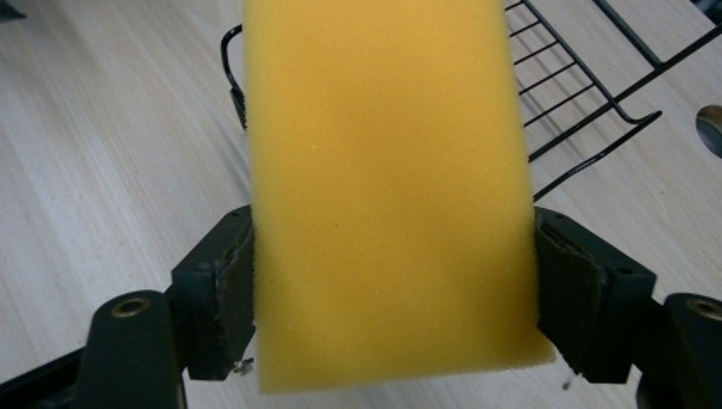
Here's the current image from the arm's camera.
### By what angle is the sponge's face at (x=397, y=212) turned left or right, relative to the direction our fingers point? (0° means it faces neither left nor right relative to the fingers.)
1 deg right

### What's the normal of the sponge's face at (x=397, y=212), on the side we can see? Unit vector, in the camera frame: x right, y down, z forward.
x=0.02, y=-0.09, z=-1.00

